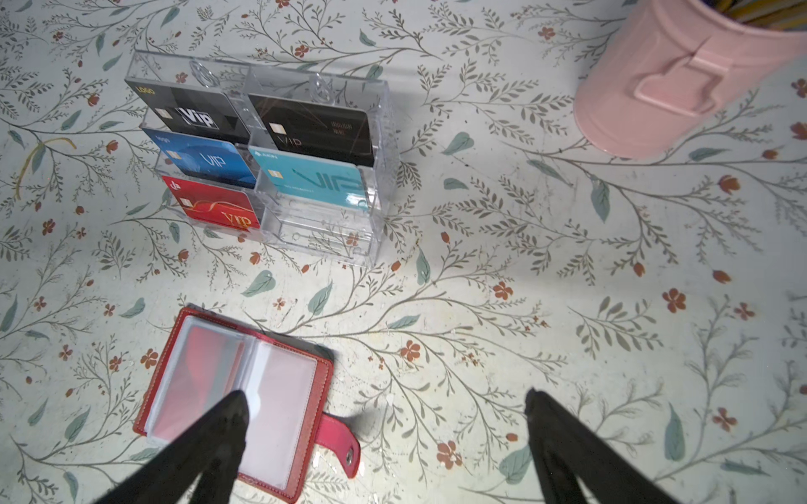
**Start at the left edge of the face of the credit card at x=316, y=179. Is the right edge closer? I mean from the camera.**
Yes.

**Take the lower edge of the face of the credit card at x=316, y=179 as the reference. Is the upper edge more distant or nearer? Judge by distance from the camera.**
Nearer.

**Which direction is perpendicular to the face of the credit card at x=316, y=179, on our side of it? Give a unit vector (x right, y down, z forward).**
x=-0.25, y=0.90, z=-0.36

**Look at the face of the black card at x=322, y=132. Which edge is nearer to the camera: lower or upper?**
The upper edge.

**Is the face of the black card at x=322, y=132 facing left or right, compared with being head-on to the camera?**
Left.

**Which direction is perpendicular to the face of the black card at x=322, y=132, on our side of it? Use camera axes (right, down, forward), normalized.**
x=-0.27, y=0.86, z=-0.42

